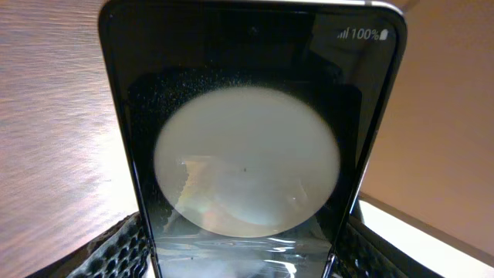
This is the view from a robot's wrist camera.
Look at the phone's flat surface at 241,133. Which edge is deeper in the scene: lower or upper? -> lower
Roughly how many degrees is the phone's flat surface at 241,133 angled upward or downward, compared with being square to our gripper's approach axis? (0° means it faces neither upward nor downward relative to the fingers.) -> 1 degree down
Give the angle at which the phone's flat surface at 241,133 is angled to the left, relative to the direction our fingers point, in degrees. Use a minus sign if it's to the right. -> -1
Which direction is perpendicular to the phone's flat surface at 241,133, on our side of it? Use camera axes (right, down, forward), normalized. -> x=0.01, y=0.45, z=-0.89
